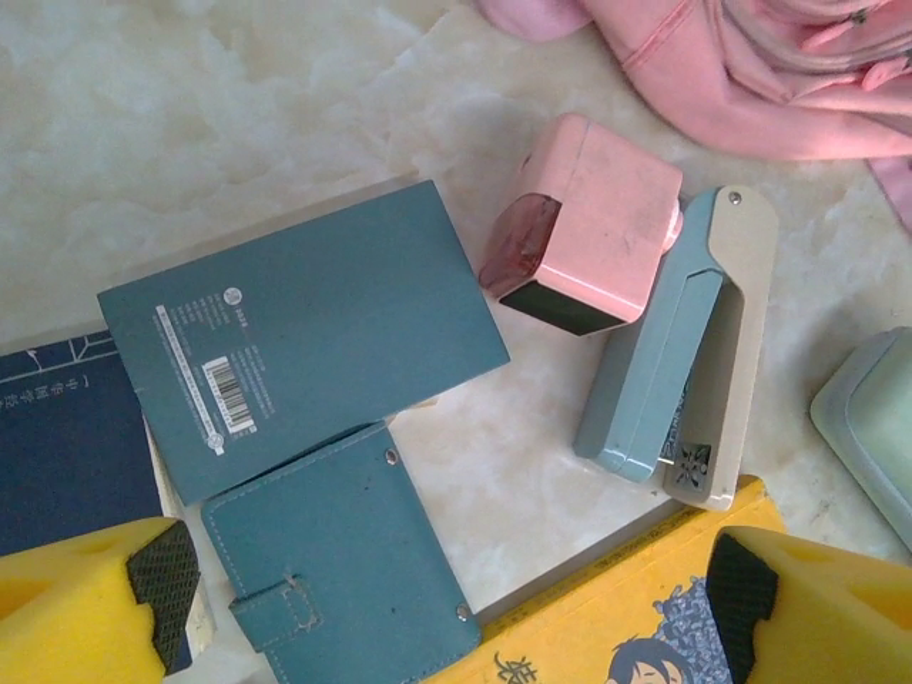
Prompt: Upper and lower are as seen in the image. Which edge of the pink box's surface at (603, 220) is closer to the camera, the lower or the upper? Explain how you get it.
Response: Normal (right, down, forward): (0.24, -0.12, -0.96)
Result: lower

